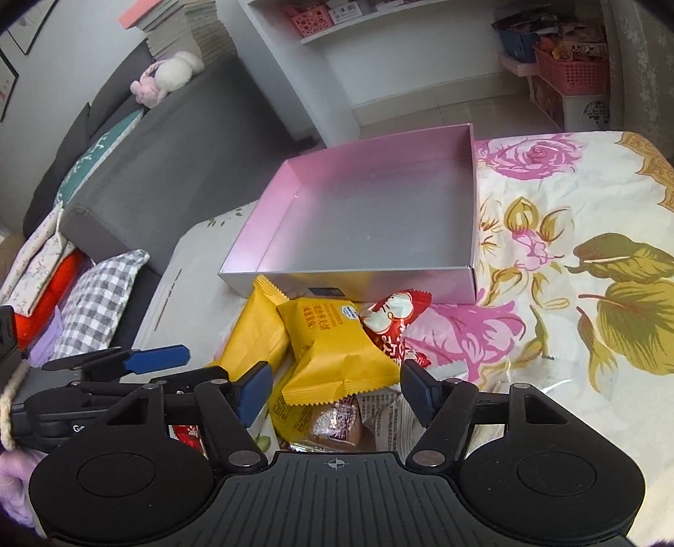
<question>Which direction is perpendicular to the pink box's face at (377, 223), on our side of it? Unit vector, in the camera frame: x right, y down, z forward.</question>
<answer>(-0.43, -0.57, -0.70)</answer>
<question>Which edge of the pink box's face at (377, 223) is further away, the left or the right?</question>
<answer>The left edge</answer>
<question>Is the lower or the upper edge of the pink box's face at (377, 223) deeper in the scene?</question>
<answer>The upper edge</answer>
